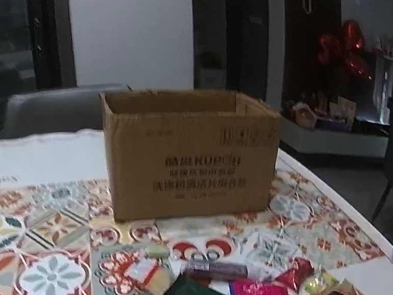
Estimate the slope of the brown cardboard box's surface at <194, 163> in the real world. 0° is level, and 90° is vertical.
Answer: 88°
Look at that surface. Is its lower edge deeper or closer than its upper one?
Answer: Deeper
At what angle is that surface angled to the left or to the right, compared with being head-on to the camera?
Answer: 18° to the right
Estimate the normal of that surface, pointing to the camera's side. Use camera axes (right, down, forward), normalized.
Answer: (0.29, 0.38, -0.88)
